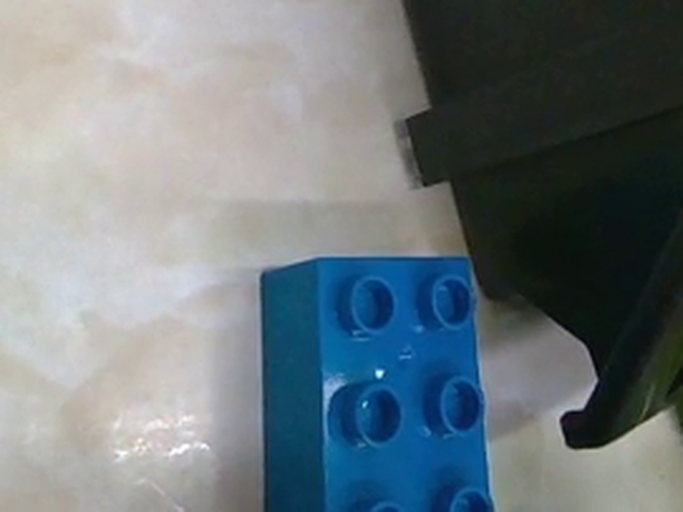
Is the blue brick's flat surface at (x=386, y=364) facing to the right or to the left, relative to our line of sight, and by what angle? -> 34 deg right
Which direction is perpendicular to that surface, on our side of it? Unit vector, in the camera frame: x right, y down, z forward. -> [0.52, -0.12, -0.84]
